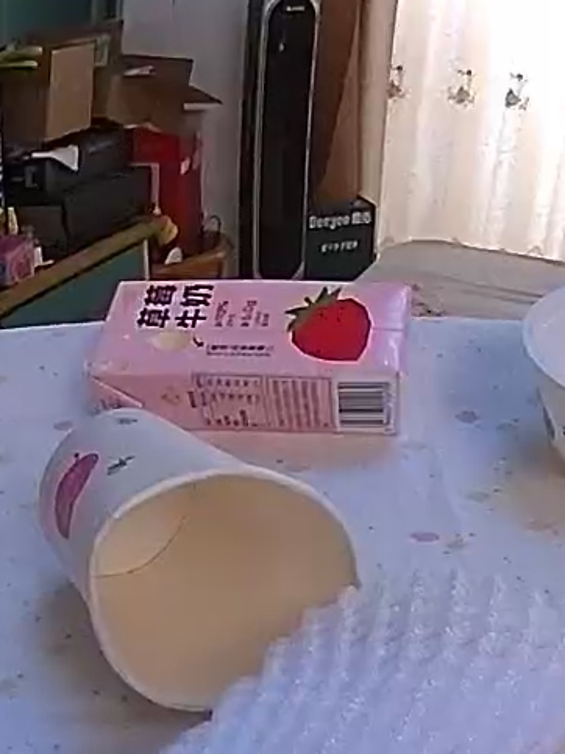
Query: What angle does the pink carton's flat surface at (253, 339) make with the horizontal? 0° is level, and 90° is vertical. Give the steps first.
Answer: Normal (right, down, forward): [-0.12, -0.63, -0.76]
Up: [-0.04, -0.91, -0.41]
Result: 26°
